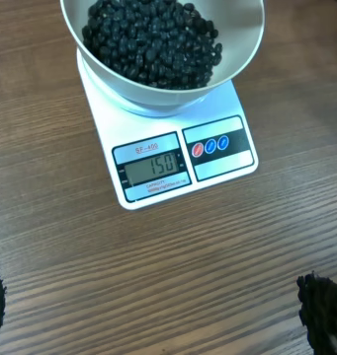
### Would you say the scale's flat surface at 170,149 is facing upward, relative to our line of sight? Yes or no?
Yes

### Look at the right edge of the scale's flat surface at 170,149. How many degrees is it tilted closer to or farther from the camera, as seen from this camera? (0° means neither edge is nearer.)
14 degrees farther

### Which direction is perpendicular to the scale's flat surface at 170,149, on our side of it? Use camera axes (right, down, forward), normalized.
[0.24, -0.09, -0.97]

